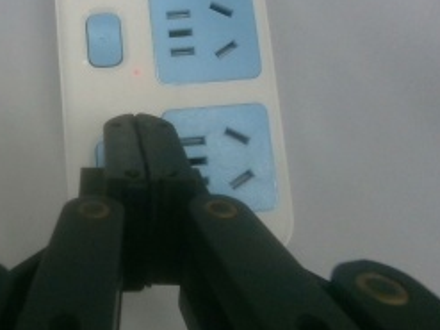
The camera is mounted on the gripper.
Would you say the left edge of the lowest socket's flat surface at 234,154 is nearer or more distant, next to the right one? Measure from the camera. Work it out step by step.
Normal (right, down, forward): [0.26, 0.00, -0.97]
Result: nearer
